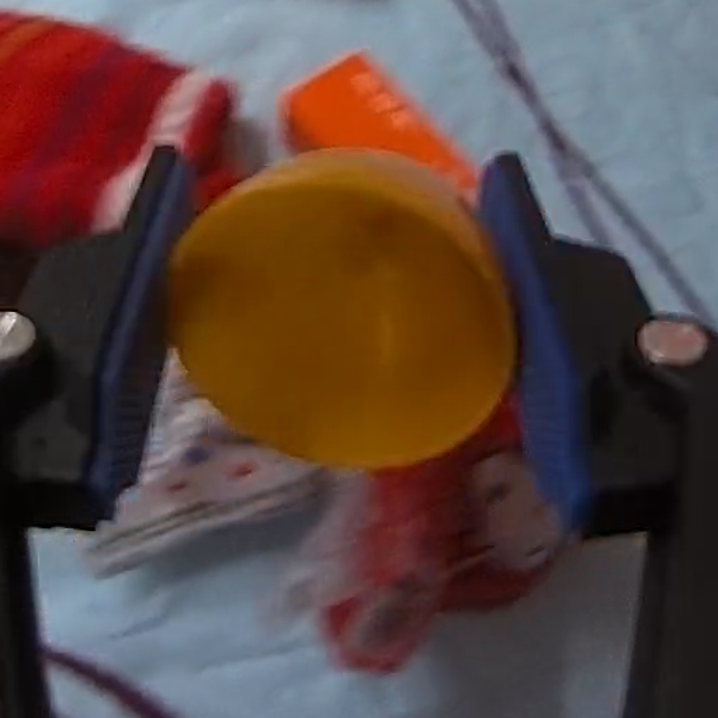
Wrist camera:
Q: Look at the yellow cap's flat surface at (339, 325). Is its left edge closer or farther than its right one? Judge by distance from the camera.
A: Farther
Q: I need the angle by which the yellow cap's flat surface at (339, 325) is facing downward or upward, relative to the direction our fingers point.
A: Up by 11 deg
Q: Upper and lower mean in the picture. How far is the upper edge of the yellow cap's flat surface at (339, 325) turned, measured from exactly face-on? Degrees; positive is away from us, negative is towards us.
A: -27
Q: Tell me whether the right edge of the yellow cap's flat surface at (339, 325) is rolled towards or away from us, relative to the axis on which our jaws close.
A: Towards
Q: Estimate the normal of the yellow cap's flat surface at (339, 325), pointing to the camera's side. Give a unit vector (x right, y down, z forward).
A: x=-0.12, y=0.48, z=-0.87
